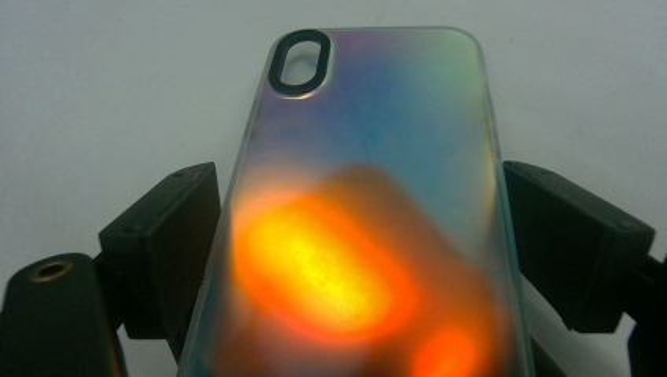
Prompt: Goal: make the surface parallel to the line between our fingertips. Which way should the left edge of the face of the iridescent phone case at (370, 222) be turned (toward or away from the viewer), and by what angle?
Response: turn it 5° toward the viewer

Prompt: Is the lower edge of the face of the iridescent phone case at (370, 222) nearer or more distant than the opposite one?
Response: nearer

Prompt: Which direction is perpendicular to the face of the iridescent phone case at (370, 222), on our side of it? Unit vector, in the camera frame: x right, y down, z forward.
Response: x=-0.07, y=-0.47, z=-0.88

